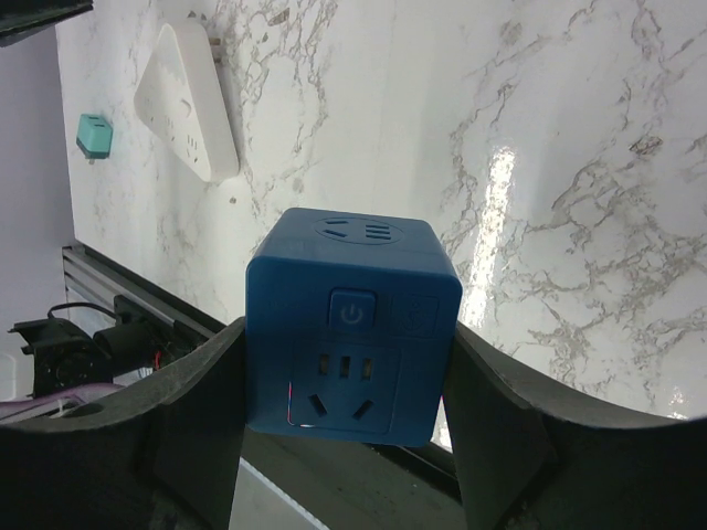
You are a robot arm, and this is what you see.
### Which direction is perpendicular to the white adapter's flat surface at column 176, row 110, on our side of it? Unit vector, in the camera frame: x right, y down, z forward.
(-0.68, 0.33, -0.66)

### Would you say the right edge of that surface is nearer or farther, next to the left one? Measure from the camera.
nearer

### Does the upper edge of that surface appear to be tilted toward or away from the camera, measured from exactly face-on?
toward

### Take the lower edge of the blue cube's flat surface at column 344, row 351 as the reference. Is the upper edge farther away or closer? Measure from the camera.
closer

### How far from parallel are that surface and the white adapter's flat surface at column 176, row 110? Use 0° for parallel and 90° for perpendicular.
43 degrees

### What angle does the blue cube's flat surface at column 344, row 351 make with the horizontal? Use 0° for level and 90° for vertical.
38 degrees

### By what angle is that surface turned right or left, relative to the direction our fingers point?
1 degree left

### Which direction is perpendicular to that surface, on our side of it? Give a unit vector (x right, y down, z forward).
(0.00, 0.31, -0.95)

